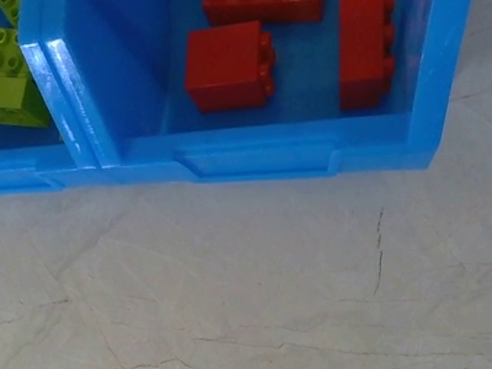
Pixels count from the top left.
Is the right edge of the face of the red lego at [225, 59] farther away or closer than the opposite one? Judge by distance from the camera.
Closer

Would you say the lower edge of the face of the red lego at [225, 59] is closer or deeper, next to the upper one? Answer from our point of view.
Closer

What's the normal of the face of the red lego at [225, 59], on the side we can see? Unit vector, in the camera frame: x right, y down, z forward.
x=-0.18, y=-0.27, z=-0.95

